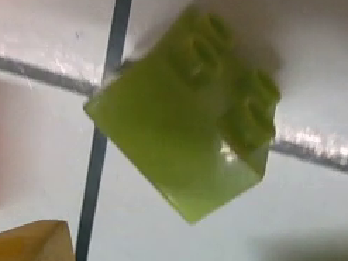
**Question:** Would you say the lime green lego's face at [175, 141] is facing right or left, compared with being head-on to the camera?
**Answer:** Left.

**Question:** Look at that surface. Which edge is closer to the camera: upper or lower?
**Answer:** Upper.

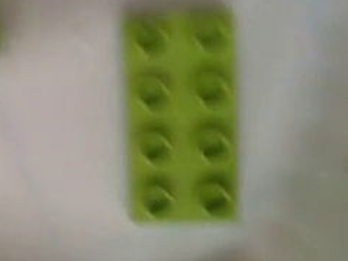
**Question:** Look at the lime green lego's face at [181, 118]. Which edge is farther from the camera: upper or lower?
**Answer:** Lower.

